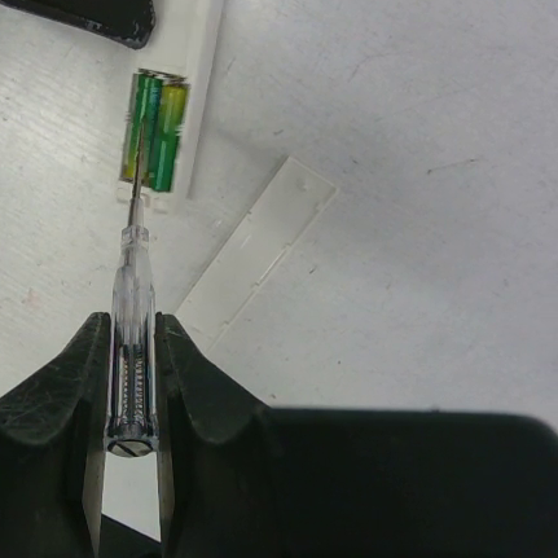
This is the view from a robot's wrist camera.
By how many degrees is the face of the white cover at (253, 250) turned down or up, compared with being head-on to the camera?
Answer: down by 24 degrees
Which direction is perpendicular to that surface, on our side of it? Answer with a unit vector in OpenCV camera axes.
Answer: (0.12, 0.45, -0.88)
